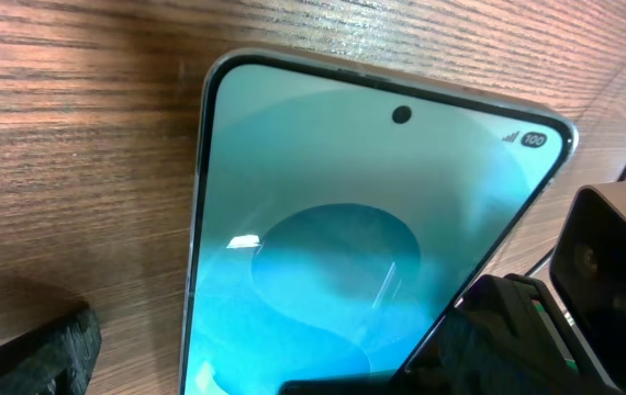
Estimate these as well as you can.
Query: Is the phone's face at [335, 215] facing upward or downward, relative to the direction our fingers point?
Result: down
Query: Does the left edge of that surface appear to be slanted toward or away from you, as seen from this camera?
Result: toward
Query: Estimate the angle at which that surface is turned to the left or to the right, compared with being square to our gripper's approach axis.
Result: 4 degrees right
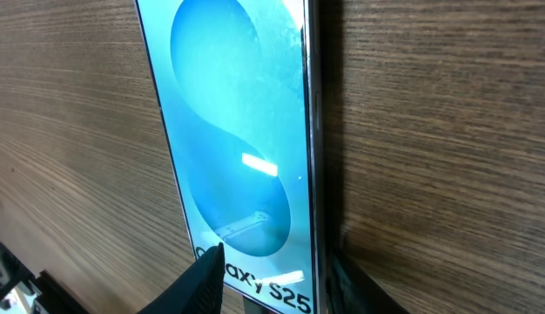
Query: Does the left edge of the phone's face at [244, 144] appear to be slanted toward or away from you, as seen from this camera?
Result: away
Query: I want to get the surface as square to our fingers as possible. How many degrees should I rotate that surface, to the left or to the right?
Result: turn it 33 degrees right
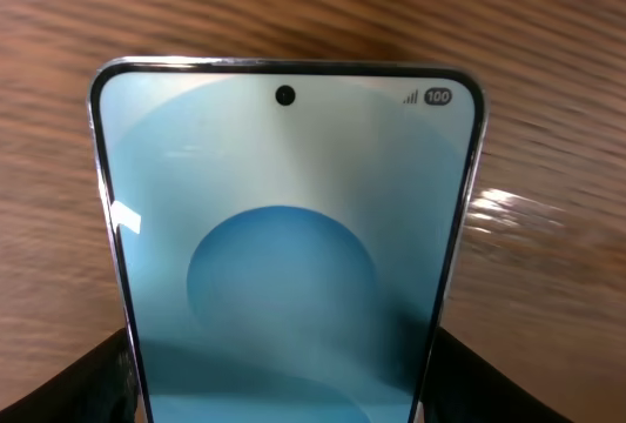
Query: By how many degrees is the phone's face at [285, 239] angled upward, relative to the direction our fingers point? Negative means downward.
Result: 4
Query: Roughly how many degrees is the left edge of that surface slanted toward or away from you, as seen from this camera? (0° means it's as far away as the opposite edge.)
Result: 2 degrees toward
